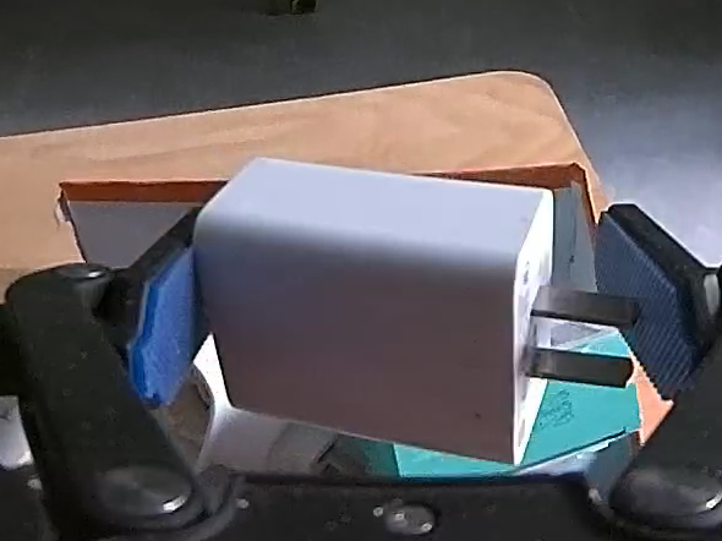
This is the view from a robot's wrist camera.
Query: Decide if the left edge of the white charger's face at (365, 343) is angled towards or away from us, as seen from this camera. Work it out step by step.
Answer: Normal (right, down, forward): [-0.32, 0.58, -0.75]
Result: away from us
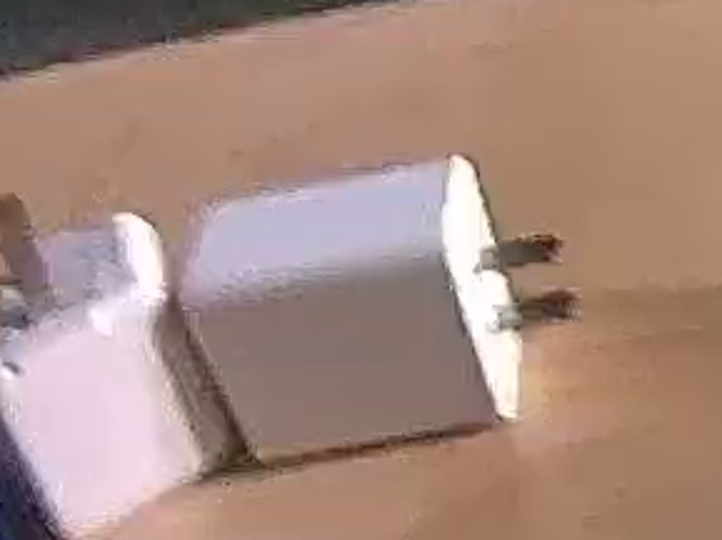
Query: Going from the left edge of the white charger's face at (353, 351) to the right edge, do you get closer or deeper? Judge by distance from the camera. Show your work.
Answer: Normal (right, down, forward): [-0.17, 0.59, -0.79]
Result: closer
